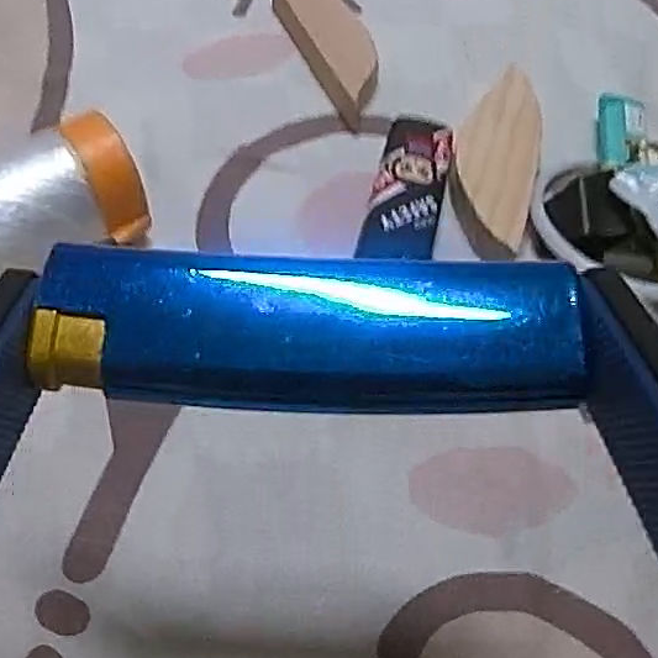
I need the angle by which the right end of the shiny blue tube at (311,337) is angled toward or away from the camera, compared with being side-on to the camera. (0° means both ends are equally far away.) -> away from the camera by 2°
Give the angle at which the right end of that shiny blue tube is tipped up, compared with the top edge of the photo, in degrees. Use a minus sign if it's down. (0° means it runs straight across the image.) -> -2
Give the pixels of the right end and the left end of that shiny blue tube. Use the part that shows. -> (586,333) and (36,317)
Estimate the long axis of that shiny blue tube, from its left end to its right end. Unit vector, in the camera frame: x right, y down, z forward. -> x=1.00, y=0.03, z=0.05
